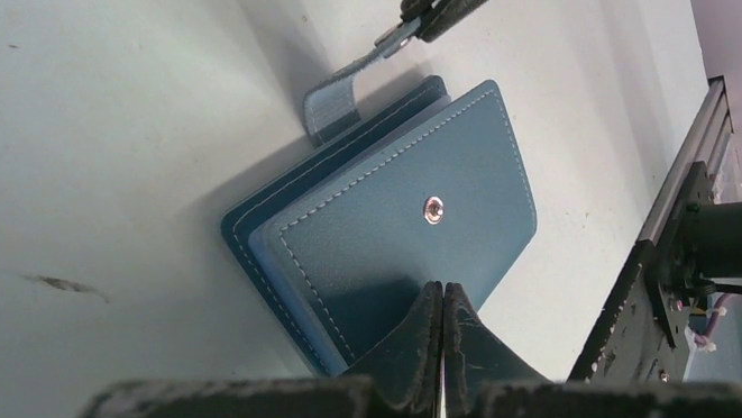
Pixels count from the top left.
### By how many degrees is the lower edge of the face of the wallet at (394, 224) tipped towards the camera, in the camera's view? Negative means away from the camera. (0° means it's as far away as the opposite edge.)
0

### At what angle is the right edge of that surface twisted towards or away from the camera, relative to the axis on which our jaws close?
away by 49 degrees

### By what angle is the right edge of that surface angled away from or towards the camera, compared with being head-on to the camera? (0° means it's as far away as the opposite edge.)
away by 43 degrees

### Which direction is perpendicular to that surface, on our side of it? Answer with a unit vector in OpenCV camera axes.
[0.64, -0.02, -0.77]

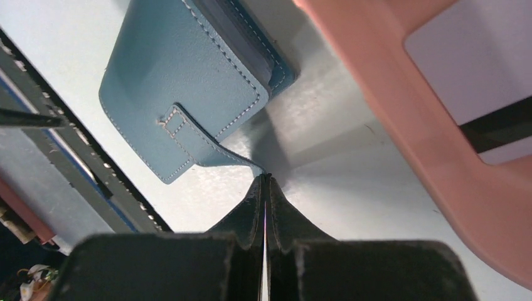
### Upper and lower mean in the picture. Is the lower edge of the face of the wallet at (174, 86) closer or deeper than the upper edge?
deeper

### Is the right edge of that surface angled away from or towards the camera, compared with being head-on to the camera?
towards

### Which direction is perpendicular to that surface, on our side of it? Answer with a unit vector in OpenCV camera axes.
[-0.46, 0.48, -0.74]

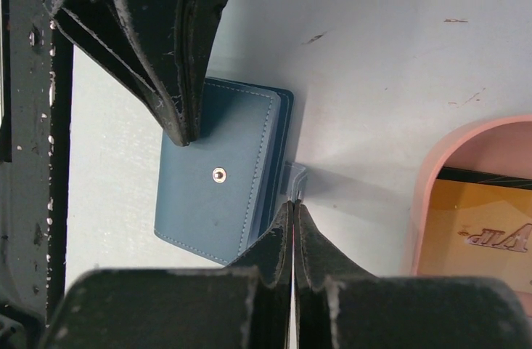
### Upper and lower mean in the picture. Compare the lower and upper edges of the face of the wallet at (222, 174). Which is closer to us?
upper

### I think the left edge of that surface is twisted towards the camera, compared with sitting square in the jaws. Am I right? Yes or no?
no

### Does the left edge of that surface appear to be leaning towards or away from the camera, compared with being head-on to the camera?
away

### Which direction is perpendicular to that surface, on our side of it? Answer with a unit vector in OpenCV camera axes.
[-0.37, 0.13, -0.92]

